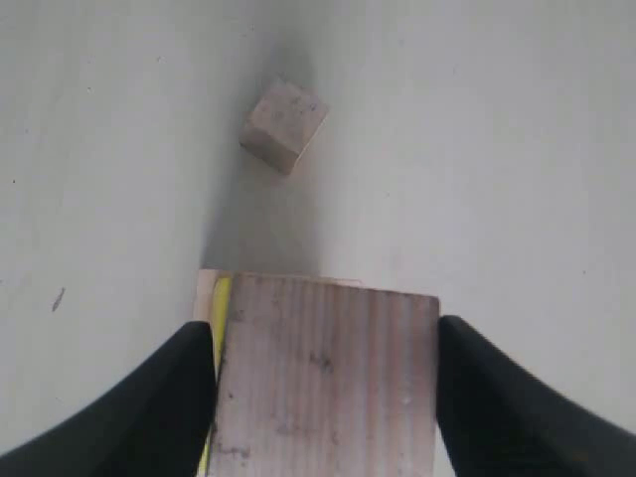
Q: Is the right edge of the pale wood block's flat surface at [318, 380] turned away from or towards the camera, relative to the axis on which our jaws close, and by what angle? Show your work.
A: Normal (right, down, forward): x=0.05, y=-0.21, z=-0.98
Line between the fingertips: x=1.00, y=0.02, z=0.02
Result: 1 degree away.
